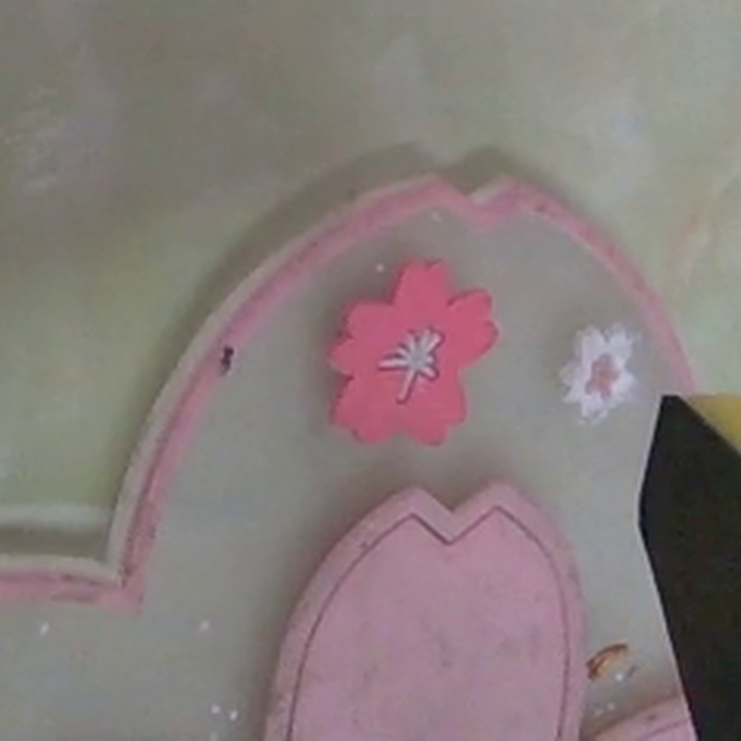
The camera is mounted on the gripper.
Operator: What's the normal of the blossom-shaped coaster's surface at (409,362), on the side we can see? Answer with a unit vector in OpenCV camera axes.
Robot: [0.54, 0.25, -0.81]
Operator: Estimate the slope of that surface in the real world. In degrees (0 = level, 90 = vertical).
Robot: 1 degree
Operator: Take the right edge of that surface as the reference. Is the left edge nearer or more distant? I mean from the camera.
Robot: Nearer
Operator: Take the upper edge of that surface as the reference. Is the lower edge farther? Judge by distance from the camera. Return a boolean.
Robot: True
